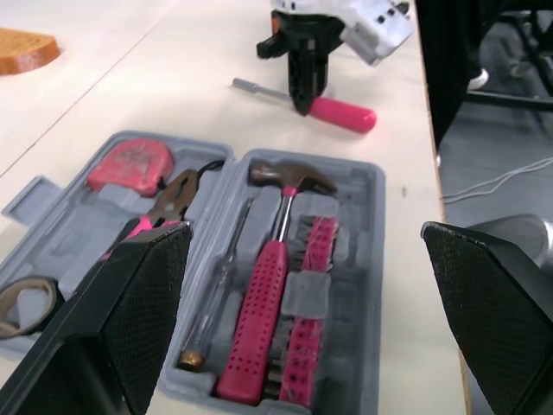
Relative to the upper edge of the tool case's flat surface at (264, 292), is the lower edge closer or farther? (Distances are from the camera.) closer
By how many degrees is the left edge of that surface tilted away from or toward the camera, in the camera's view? away from the camera by 6 degrees
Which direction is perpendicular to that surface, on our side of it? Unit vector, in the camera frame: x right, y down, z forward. [-0.07, -0.64, -0.76]
